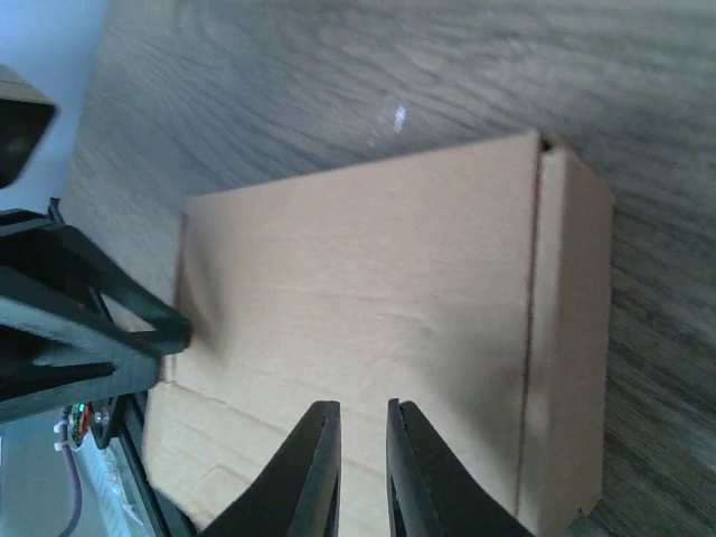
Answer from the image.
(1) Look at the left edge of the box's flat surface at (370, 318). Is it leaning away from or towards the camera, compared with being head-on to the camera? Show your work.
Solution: Normal (right, down, forward): x=-0.68, y=-0.08, z=-0.73
Result: Away from the camera.
